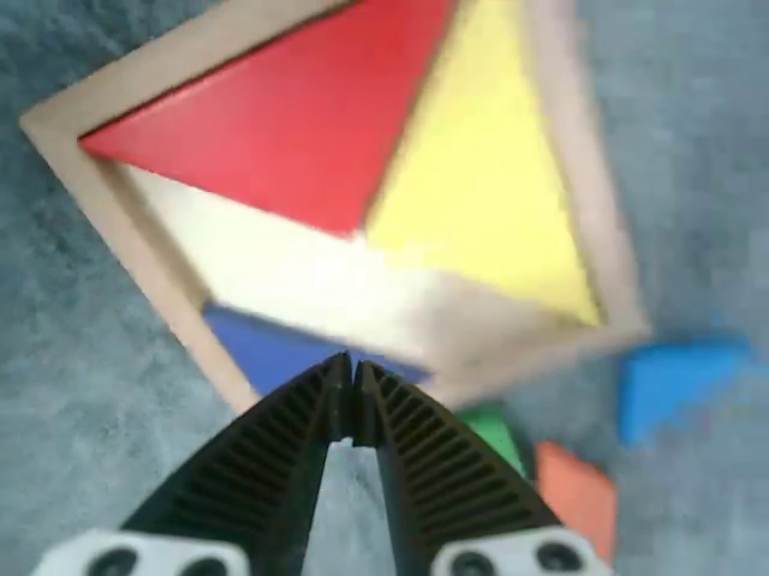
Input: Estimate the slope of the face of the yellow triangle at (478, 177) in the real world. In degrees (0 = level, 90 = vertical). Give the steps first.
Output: Normal (right, down, forward): [0.01, 0.44, -0.90]
Up: [-0.01, 0.44, -0.90]
Result: 1 degree.
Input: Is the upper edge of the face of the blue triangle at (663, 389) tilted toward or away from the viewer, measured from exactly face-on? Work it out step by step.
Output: Normal (right, down, forward): [0.00, 0.42, -0.91]
Result: Toward.
